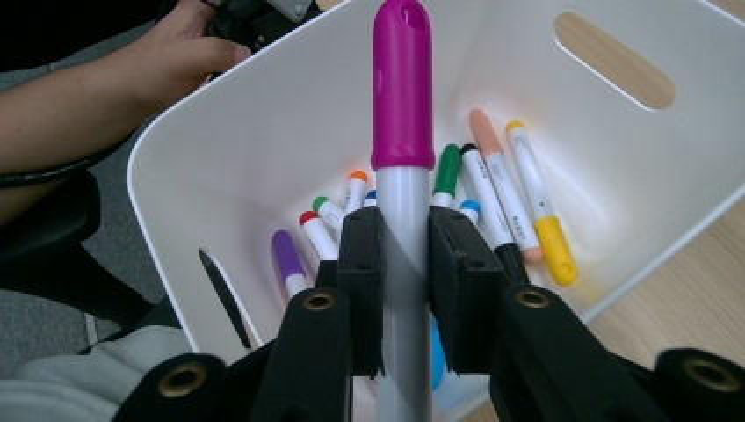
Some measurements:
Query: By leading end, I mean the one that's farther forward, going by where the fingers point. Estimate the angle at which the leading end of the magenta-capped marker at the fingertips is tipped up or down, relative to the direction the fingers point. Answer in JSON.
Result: {"direction": "up", "degrees": 71}
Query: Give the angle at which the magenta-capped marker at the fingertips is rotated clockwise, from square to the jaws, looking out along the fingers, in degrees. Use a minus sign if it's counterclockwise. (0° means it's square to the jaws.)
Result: -1
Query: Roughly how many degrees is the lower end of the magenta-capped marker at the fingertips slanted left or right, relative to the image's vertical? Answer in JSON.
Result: {"direction": "none", "degrees": 0}
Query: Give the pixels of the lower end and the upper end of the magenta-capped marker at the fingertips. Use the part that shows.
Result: (x=404, y=169) and (x=403, y=0)
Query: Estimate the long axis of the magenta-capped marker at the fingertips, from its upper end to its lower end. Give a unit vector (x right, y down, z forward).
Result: (0.00, 1.00, -0.03)
